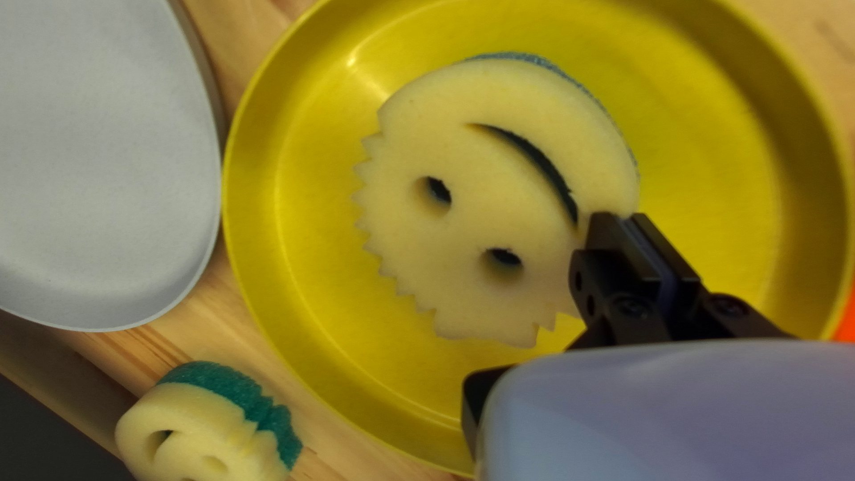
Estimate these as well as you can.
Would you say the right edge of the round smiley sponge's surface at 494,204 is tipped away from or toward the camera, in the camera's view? toward
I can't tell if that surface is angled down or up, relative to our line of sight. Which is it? down
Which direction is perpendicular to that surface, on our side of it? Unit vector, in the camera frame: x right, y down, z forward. [-0.35, 0.48, -0.81]
